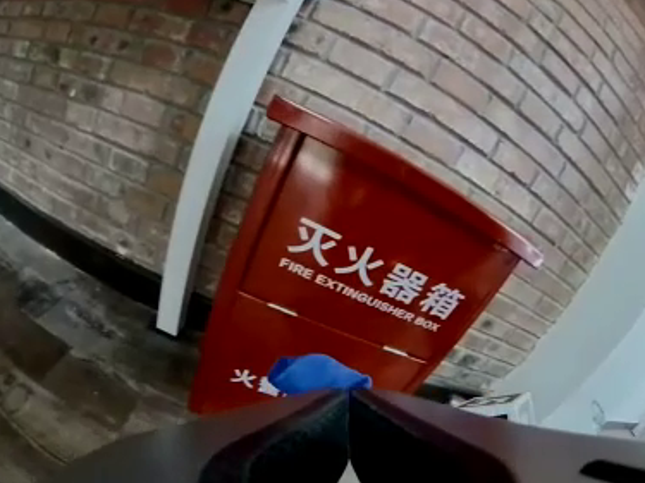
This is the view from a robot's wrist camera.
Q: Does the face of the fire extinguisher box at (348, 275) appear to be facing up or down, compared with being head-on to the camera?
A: down
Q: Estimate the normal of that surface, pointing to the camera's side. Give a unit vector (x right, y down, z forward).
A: x=-0.07, y=0.32, z=-0.94
